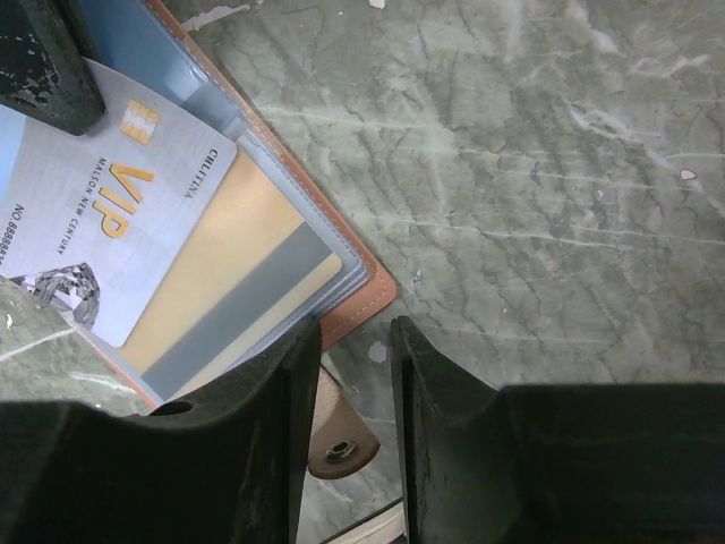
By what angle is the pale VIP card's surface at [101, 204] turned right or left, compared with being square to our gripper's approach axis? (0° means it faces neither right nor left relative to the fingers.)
Left by 3 degrees

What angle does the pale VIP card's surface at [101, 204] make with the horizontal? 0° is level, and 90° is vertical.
5 degrees

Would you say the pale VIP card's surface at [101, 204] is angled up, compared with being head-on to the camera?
No

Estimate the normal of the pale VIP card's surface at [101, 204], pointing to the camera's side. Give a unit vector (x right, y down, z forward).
(-0.06, 0.34, -0.94)

